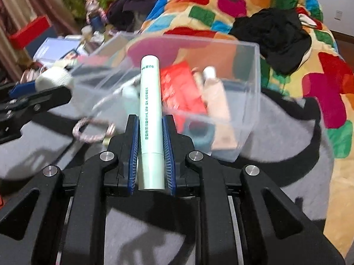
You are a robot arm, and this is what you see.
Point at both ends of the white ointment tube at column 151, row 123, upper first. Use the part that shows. column 149, row 55 and column 153, row 190
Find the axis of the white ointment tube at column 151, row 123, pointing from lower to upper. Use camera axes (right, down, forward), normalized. [-0.10, -0.89, 0.44]
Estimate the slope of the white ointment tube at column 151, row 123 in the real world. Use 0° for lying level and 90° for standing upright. 10°
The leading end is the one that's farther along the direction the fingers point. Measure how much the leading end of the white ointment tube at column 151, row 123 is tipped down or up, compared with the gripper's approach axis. Up by 31°
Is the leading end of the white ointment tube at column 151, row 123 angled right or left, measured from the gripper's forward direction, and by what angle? Left by 1°
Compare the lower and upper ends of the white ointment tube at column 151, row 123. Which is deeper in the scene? Upper
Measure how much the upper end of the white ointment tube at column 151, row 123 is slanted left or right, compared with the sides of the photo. Left by 2°
